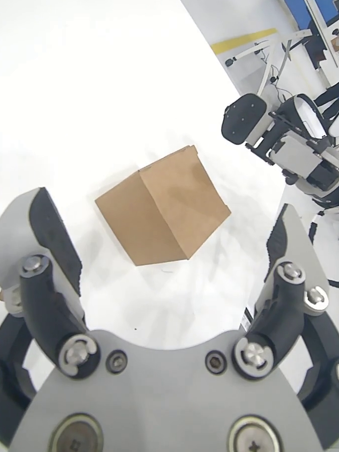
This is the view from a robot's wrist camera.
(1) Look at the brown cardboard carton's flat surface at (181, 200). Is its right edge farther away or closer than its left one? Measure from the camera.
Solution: Farther away.
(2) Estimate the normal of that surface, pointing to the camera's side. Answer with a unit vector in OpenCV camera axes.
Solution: [0.60, -0.16, -0.78]
